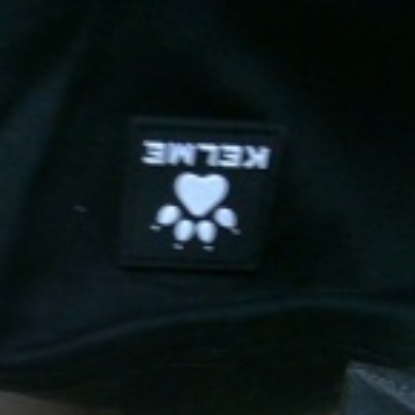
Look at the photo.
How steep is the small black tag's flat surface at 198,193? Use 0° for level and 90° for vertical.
71 degrees

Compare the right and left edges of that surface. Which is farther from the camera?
right

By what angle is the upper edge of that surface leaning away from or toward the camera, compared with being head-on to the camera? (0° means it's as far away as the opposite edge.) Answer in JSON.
{"direction": "toward", "degrees": 11}

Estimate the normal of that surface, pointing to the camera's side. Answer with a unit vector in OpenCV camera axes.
[0.20, 0.20, -0.96]

